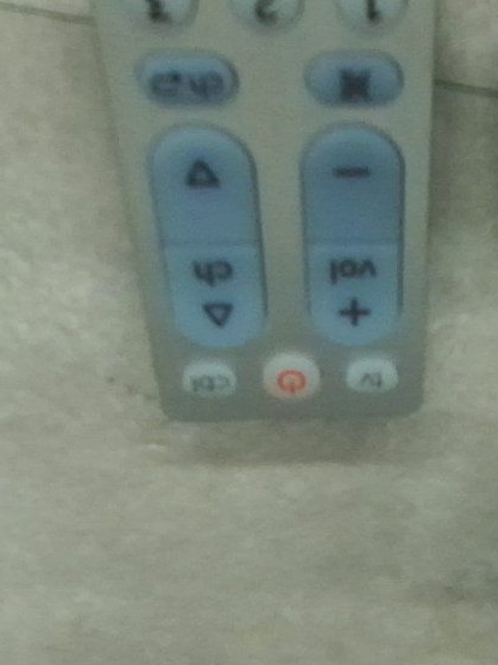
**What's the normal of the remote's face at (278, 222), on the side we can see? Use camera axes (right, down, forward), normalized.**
(-0.02, 0.64, -0.77)

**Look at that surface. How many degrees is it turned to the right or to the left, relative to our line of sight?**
Left by 1 degree.

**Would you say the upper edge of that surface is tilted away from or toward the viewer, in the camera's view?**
Toward.

